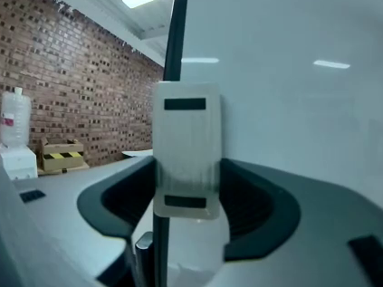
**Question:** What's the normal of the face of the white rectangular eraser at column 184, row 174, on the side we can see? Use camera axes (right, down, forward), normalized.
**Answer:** [-0.05, 0.25, -0.97]

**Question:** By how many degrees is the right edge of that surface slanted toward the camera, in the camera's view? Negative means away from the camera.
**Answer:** 7

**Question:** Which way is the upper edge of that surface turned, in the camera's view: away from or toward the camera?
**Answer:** toward the camera

